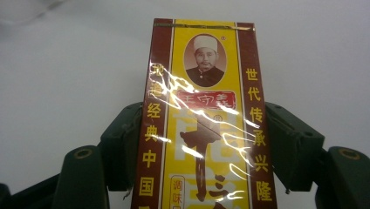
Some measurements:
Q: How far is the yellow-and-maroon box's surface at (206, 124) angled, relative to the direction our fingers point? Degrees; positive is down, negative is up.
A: -40
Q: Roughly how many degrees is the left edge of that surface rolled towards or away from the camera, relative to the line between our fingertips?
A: 0°
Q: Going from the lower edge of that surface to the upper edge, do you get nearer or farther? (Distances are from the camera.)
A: farther
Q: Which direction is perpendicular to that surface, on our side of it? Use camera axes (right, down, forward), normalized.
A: (0.01, -0.39, -0.92)
